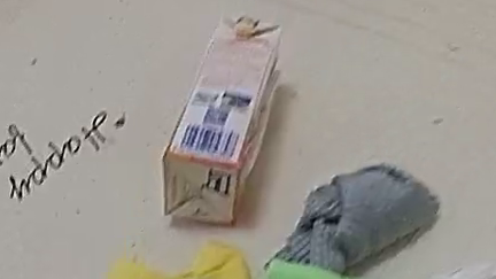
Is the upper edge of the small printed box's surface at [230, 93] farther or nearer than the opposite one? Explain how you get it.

Normal (right, down, forward): x=0.07, y=-0.71, z=-0.70
Result: Farther.

